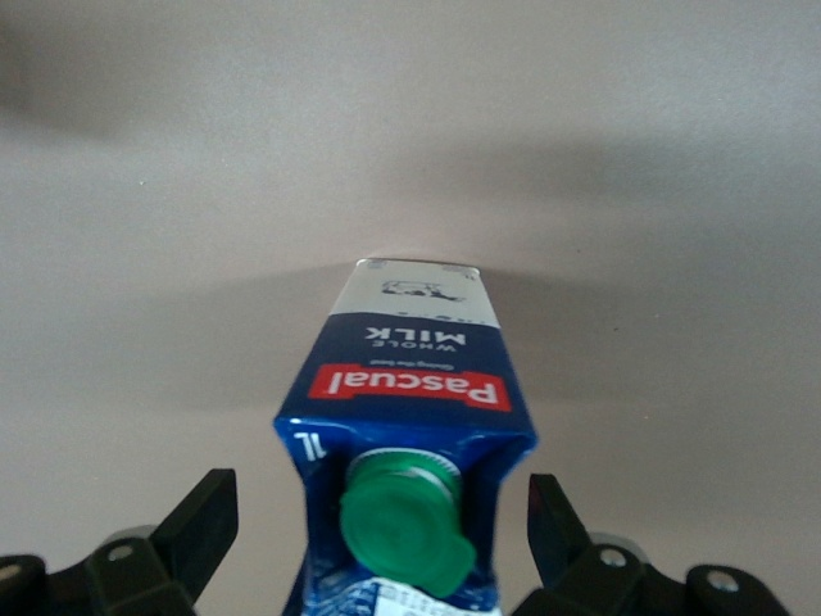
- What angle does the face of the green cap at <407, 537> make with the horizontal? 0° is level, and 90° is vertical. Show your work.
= Normal (right, down, forward): x=-0.12, y=0.21, z=-0.97
Up: x=-0.02, y=0.30, z=-0.95
Result: 8°
